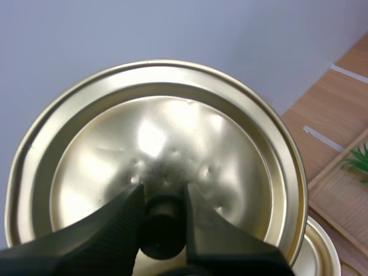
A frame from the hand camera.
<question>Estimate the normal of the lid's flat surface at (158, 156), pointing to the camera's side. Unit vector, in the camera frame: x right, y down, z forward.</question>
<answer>x=0.03, y=0.00, z=-1.00</answer>
